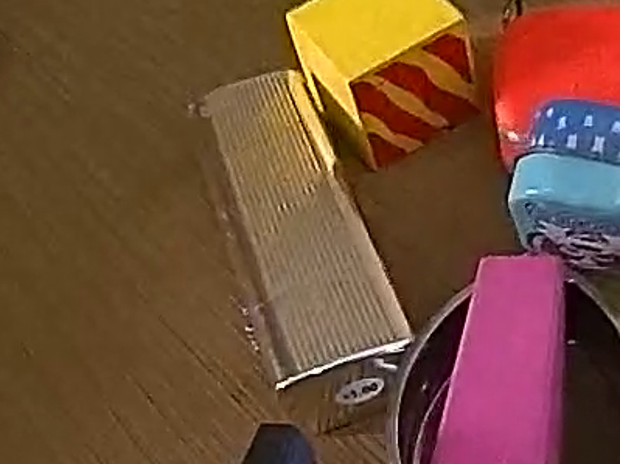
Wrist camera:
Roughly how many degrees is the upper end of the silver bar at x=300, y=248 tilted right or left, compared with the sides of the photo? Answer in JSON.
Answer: {"direction": "left", "degrees": 19}
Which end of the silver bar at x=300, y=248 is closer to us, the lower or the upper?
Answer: lower
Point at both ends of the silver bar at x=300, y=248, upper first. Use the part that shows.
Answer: x=243, y=79 and x=360, y=416
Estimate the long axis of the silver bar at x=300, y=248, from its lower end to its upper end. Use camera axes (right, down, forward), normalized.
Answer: (-0.26, -0.73, 0.63)
